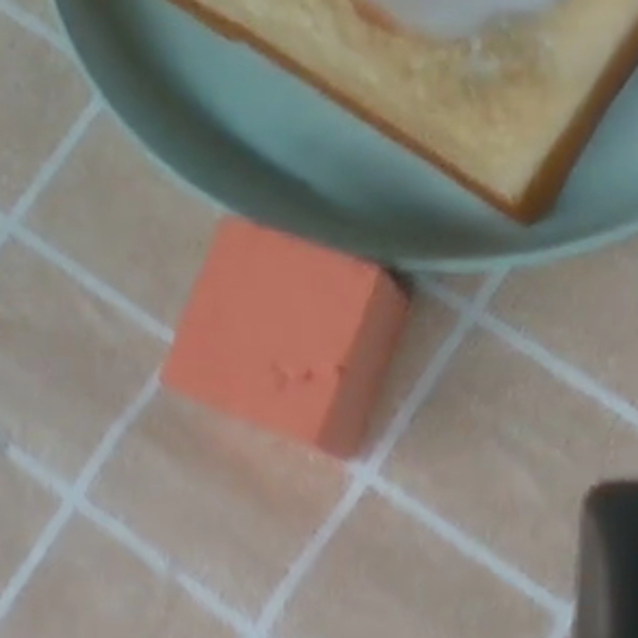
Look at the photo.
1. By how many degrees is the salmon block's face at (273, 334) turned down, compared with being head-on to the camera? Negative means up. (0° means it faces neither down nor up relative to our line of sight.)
-8
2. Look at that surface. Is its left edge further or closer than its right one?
Further
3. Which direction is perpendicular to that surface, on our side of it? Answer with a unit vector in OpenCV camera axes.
(-0.27, -0.15, -0.95)
